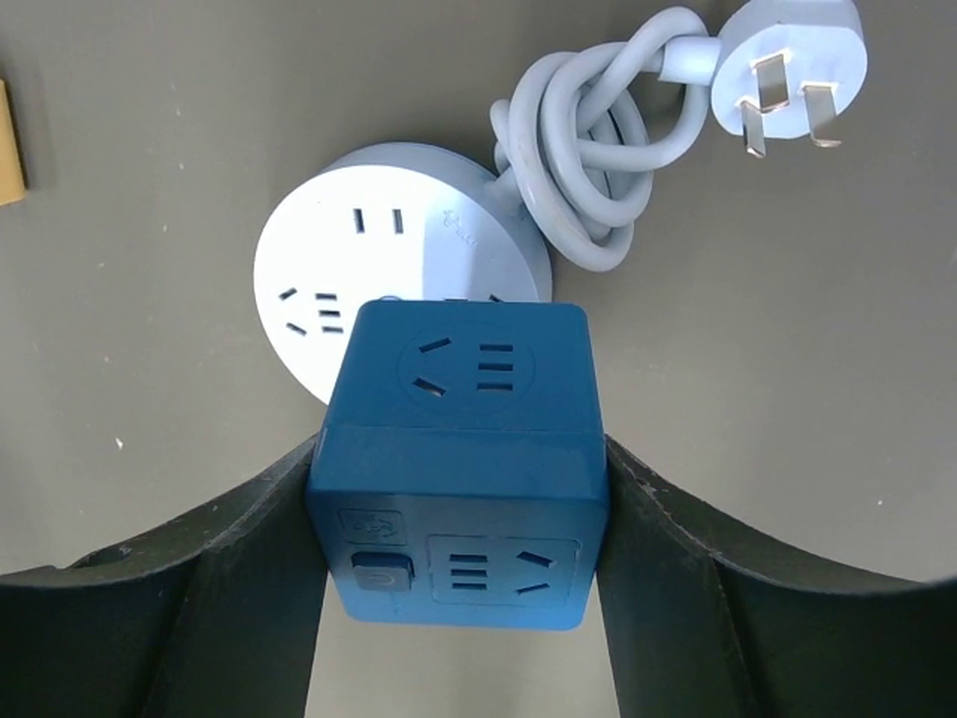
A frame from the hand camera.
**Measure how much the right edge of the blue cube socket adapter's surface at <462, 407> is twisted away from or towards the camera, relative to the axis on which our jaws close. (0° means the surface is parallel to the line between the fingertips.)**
towards the camera by 2 degrees

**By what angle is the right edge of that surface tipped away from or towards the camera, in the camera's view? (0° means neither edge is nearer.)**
towards the camera by 3 degrees

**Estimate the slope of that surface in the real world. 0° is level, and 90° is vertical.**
75 degrees

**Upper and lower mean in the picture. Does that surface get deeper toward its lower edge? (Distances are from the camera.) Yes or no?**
no

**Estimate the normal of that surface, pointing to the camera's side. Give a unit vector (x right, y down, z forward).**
(-0.02, -0.71, -0.71)

